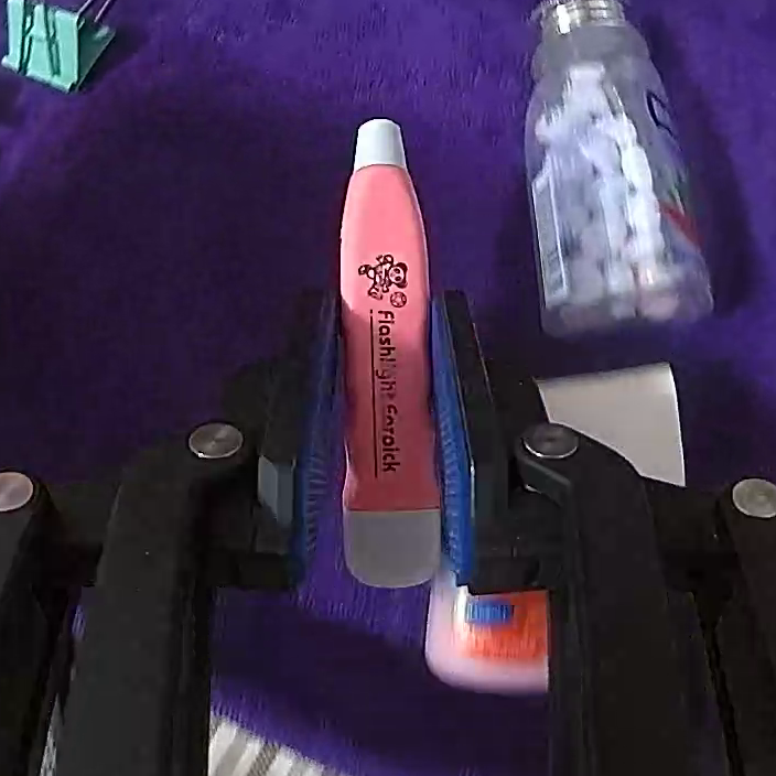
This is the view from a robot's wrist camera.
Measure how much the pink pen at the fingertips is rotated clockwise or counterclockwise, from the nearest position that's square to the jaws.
3 degrees CCW.
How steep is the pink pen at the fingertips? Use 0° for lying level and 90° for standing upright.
1 degree.
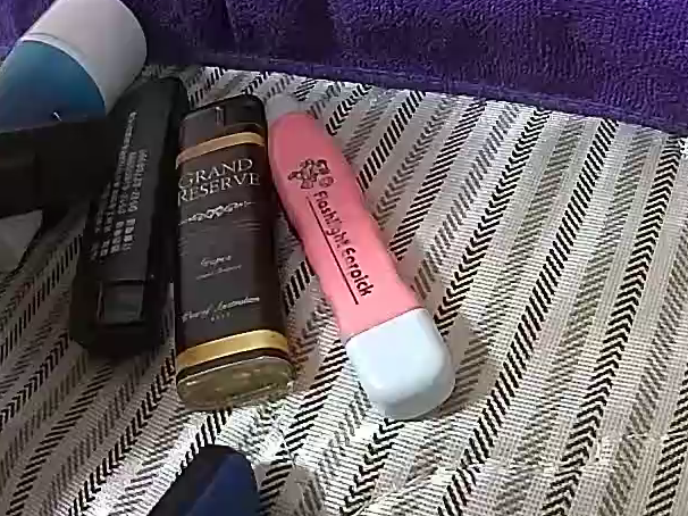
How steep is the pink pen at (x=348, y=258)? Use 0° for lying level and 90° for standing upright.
1 degree.
